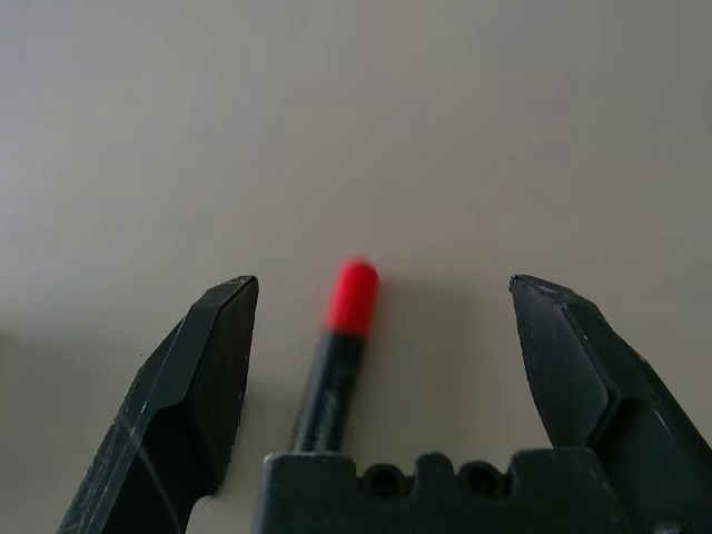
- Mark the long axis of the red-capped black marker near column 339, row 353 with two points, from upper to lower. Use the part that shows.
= column 363, row 259 and column 312, row 454
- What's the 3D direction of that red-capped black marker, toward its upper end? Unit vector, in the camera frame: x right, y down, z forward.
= x=0.24, y=-0.92, z=0.31
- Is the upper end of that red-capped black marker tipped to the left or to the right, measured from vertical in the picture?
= to the right
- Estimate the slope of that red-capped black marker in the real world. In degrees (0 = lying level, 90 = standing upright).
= 5 degrees
